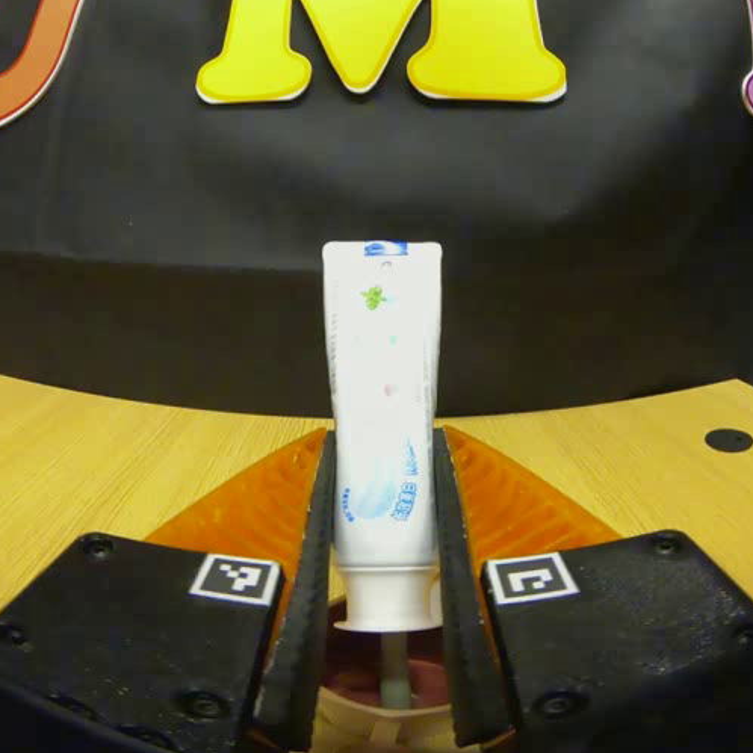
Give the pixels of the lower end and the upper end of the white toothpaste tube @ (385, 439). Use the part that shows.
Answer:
(389, 631) and (383, 242)
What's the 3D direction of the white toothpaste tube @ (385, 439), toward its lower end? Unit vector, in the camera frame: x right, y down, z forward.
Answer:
(0.00, 0.97, -0.23)
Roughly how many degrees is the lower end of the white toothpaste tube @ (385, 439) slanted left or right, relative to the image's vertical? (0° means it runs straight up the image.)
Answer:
1° right
